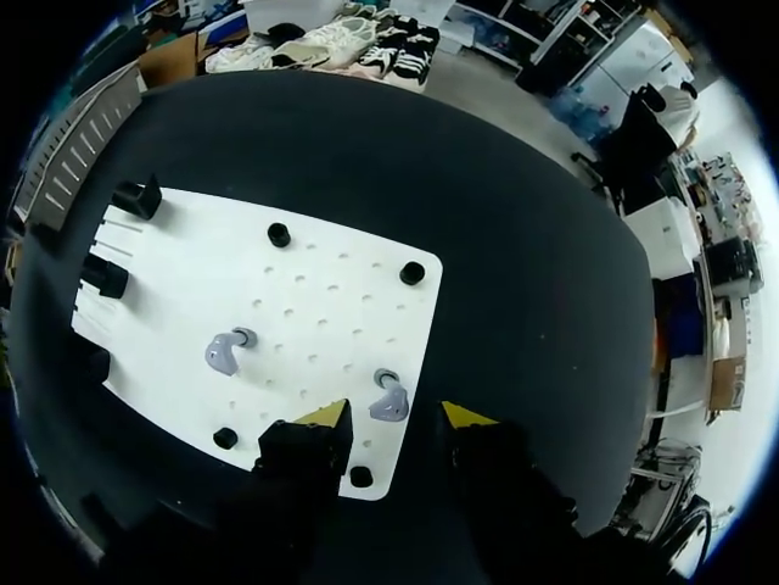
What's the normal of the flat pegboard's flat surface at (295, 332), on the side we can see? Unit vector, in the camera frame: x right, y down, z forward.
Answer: (0.20, -0.21, -0.96)
